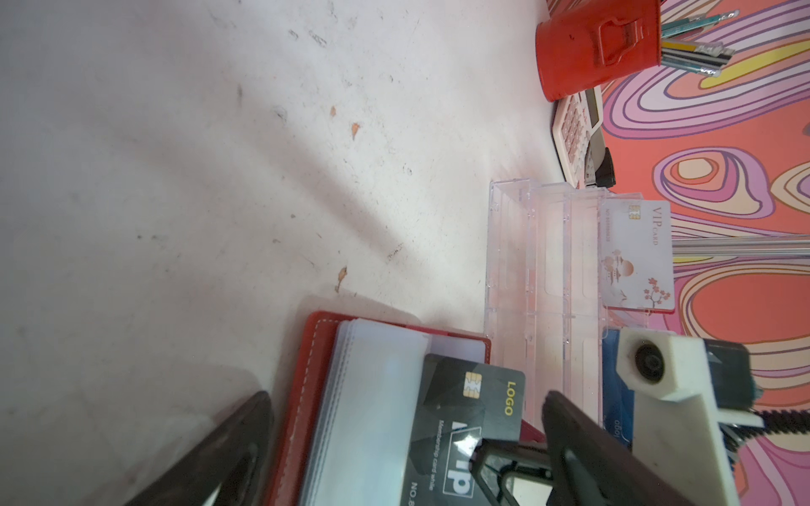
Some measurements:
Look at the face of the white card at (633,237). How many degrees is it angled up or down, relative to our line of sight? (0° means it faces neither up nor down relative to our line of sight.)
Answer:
Up by 4°.
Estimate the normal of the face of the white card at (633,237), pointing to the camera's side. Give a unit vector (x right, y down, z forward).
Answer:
[-0.09, -0.02, -1.00]
